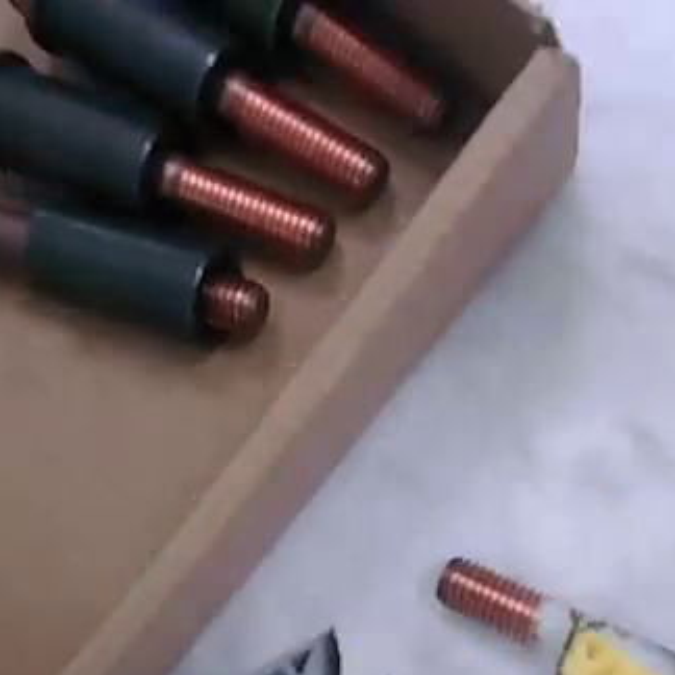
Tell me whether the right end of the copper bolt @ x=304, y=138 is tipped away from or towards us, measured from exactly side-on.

towards us

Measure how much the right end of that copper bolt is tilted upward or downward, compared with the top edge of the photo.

downward by 29°

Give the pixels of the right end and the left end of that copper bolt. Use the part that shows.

x=385, y=182 and x=219, y=91

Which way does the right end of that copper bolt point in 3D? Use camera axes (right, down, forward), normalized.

[0.87, 0.47, -0.14]

